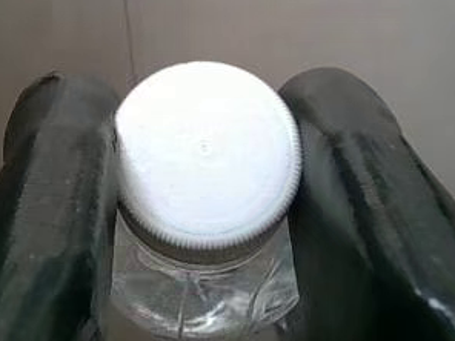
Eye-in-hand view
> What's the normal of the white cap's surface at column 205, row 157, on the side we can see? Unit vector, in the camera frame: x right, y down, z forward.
x=0.02, y=-0.36, z=-0.93
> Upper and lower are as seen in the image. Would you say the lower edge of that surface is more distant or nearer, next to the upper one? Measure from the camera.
Nearer.
